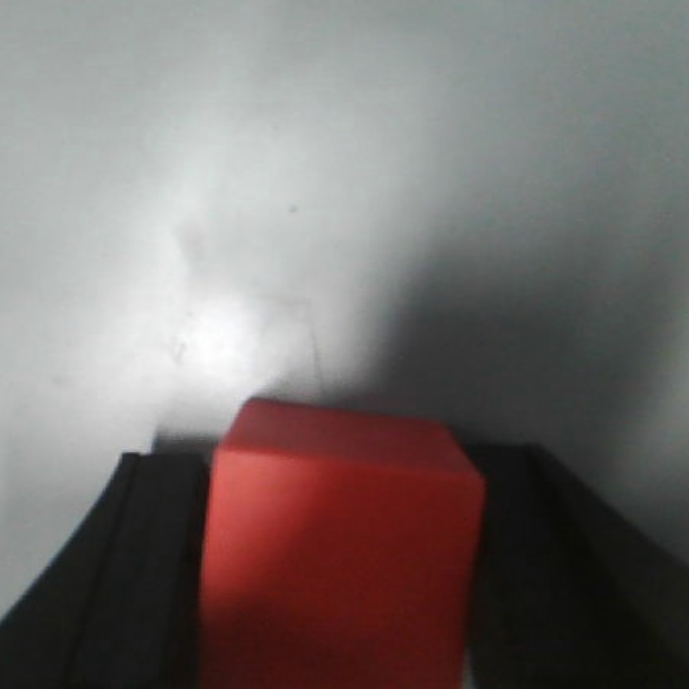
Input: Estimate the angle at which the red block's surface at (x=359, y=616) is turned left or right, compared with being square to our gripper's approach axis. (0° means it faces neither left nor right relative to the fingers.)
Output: right by 1°
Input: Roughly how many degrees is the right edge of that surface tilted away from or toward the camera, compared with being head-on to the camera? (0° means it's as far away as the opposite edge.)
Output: away by 5°
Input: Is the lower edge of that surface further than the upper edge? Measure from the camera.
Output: yes
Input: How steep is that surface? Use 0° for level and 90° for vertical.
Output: 10°
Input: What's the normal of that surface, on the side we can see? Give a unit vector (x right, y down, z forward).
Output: [0.06, 0.10, -0.99]
